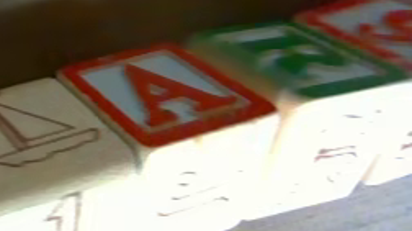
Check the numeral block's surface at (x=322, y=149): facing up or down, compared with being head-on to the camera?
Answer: down
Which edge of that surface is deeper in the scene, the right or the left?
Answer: right
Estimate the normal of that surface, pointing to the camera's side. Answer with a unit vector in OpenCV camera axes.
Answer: [0.60, 0.56, -0.57]
